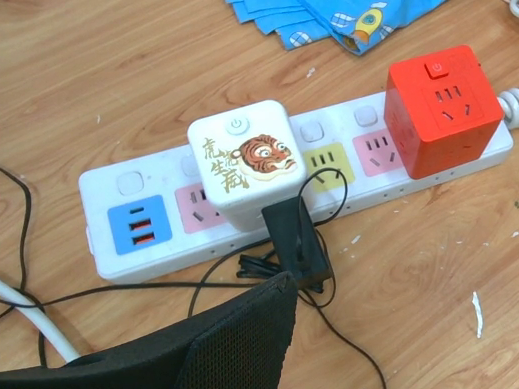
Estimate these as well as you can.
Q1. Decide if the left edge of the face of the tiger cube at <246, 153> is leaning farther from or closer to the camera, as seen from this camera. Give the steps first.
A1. Normal (right, down, forward): [-0.21, -0.34, -0.92]
Result: Farther from the camera

